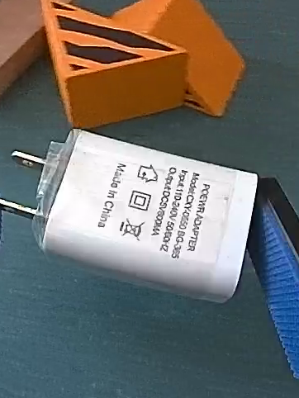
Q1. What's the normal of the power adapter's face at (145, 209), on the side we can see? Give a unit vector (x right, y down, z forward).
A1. x=0.05, y=-0.30, z=-0.95

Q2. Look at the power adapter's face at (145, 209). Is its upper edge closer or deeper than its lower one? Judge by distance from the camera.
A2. deeper

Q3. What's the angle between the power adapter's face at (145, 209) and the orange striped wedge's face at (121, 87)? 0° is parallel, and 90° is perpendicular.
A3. 80 degrees

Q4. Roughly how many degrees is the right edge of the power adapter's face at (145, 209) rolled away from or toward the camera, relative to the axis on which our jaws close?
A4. 0 degrees

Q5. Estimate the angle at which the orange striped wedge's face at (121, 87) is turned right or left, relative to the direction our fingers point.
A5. right by 18 degrees

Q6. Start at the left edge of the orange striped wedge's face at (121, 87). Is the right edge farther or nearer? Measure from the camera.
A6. farther

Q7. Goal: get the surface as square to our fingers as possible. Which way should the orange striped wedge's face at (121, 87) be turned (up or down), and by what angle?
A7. turn it up by 31 degrees

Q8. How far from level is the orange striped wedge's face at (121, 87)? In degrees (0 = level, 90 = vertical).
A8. 88 degrees

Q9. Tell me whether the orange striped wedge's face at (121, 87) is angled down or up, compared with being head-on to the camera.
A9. down

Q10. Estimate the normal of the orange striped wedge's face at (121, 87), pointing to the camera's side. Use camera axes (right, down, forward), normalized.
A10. x=0.30, y=0.85, z=-0.43

